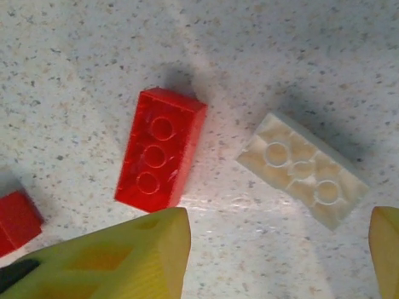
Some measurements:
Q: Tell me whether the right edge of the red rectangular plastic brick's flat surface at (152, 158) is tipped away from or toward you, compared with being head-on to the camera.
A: toward
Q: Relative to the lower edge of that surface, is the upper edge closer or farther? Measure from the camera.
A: closer
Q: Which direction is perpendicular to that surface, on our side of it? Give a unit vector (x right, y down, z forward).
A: x=-0.31, y=0.28, z=-0.91
